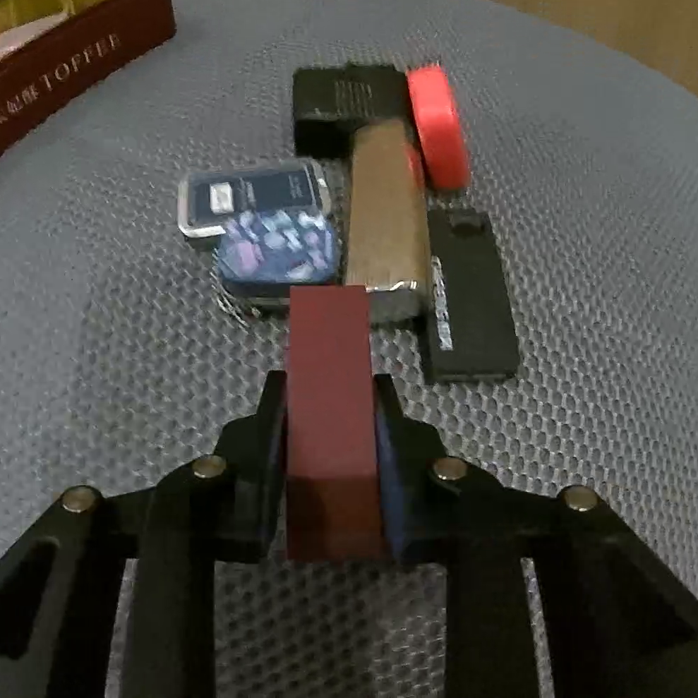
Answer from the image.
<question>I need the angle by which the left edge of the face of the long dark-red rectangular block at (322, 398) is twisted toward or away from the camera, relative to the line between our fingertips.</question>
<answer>1 degree toward</answer>
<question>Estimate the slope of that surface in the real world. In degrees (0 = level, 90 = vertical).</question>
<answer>2 degrees</answer>
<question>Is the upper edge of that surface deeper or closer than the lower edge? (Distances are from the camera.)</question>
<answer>Deeper</answer>
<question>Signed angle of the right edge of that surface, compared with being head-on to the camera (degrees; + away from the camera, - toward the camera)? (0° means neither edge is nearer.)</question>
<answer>0</answer>
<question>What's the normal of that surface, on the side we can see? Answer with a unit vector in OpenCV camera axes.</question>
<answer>x=0.05, y=-0.39, z=-0.92</answer>
